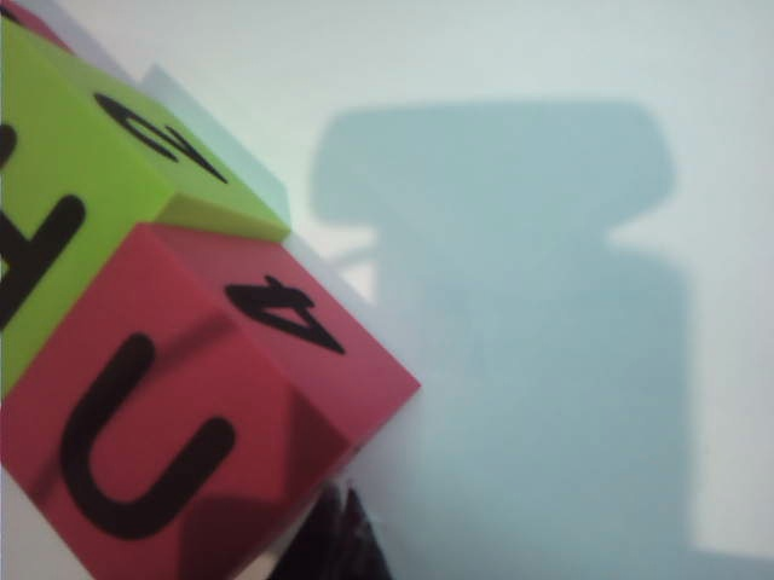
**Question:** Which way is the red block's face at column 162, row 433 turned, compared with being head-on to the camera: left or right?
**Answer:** Left.

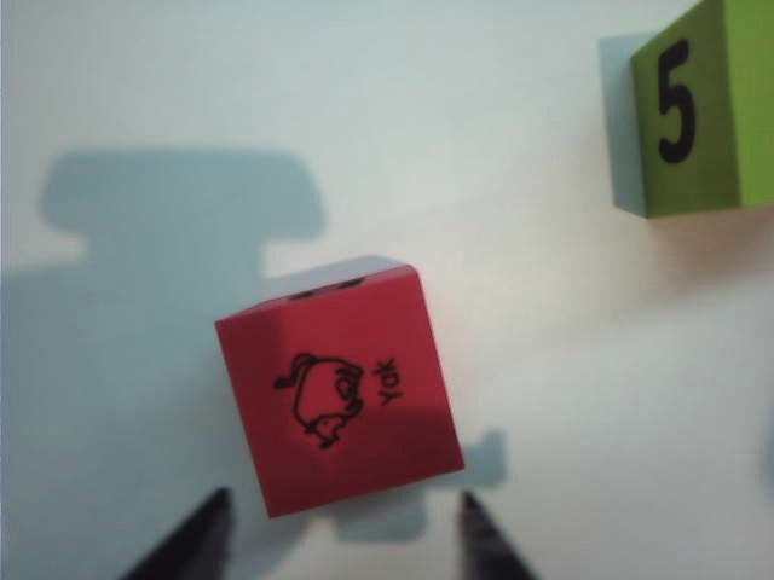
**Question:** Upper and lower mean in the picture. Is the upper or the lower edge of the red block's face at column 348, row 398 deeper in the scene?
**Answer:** Lower.

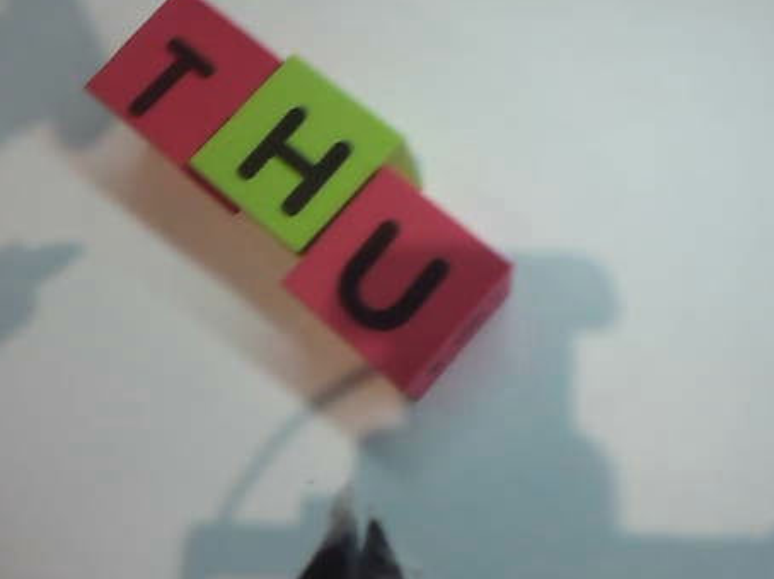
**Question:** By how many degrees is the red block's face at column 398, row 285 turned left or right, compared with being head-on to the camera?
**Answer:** 9° left.

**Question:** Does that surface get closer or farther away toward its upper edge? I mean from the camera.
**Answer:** Farther away.

